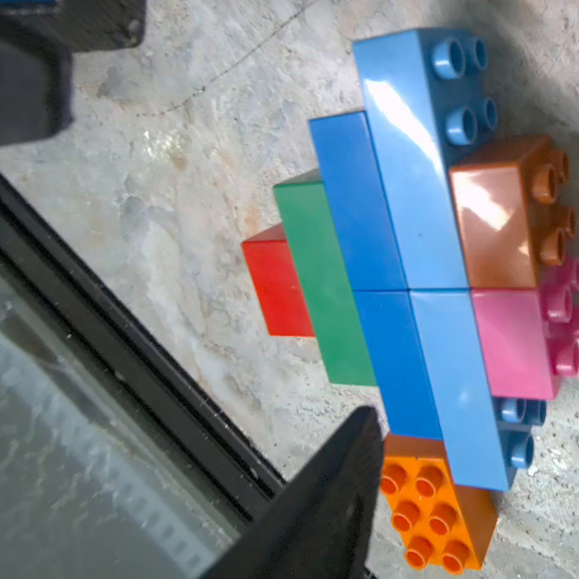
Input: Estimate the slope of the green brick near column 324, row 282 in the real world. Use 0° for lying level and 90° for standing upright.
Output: 1°
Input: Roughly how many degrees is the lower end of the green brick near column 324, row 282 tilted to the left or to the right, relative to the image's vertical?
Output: Right by 15°
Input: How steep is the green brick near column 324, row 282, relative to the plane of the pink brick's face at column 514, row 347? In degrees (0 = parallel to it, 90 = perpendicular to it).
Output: 1°
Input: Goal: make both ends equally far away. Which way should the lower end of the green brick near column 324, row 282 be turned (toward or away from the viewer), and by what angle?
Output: Turn it toward the viewer by 20°
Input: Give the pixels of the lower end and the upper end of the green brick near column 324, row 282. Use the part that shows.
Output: column 354, row 394 and column 295, row 175
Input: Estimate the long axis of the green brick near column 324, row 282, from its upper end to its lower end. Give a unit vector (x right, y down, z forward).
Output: x=0.30, y=0.90, z=0.32
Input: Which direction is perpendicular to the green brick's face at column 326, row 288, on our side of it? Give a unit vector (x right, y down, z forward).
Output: x=-0.64, y=0.44, z=-0.63
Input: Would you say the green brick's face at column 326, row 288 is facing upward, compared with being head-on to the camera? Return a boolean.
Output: False
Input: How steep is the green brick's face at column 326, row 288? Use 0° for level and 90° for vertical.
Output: 1°
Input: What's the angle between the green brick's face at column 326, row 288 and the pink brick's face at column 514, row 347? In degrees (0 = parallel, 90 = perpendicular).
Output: 2°
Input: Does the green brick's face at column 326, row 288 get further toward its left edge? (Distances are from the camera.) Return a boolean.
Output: True
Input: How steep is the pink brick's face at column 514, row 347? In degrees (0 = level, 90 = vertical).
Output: 2°
